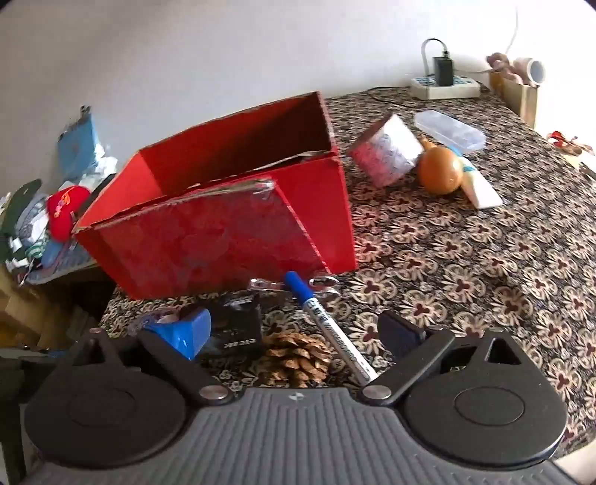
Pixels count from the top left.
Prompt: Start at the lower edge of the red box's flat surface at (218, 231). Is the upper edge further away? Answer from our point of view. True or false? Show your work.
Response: Normal (right, down, forward): x=0.01, y=0.71, z=-0.70
Result: false

